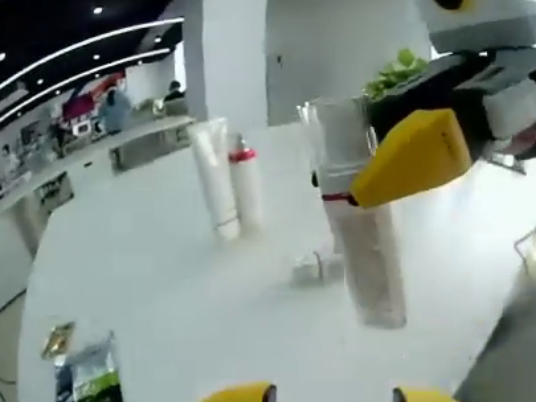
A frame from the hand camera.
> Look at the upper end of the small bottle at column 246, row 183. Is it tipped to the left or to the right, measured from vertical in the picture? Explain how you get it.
Ends: upper column 239, row 135; lower column 254, row 232
Result: Left
